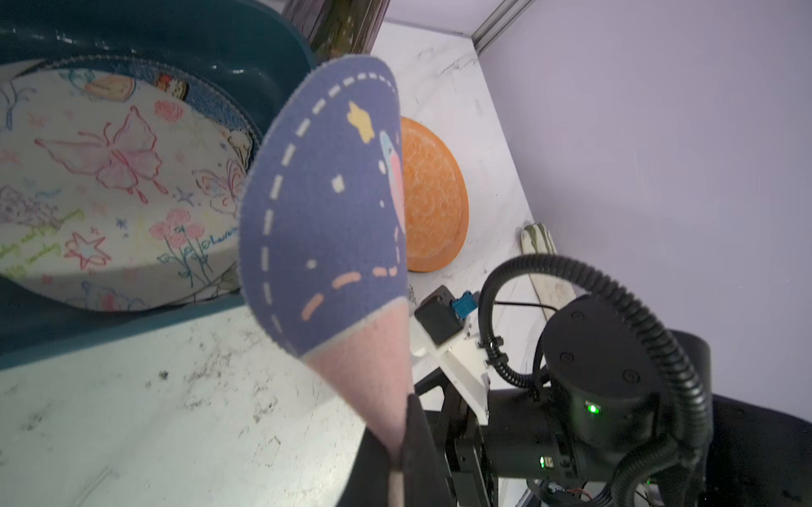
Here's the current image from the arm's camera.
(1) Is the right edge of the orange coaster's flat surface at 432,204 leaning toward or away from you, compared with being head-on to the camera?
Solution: Away.
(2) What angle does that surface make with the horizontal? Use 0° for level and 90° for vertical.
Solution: 0 degrees.
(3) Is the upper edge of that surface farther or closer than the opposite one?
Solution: Farther.
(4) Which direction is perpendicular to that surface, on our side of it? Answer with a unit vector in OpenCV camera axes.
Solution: (0.56, -0.19, -0.81)
